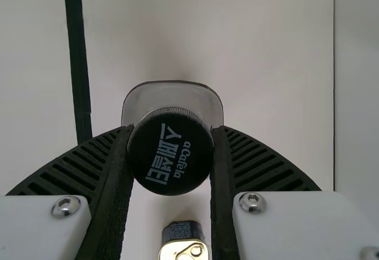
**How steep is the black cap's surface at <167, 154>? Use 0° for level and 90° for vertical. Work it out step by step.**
Normal (right, down, forward): x=-0.01, y=0.26, z=-0.97
Up: x=0.05, y=0.14, z=-0.99
Result: 8°

